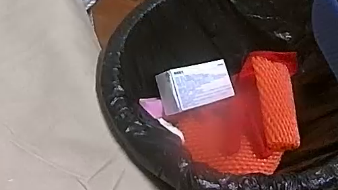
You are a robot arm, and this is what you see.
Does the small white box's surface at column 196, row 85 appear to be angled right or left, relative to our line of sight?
Right.
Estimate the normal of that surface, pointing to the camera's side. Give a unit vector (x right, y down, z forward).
[0.63, -0.19, -0.76]
